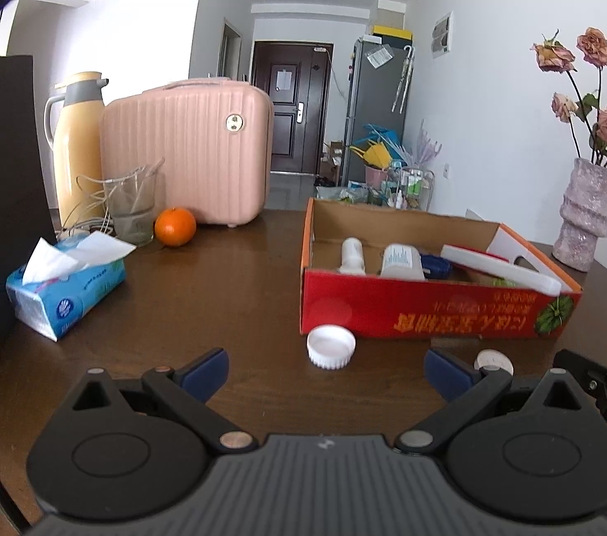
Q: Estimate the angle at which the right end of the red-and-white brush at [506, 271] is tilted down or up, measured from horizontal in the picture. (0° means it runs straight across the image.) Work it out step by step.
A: Ends: right [569, 294]; left [441, 250]
Result: Down by 19°.
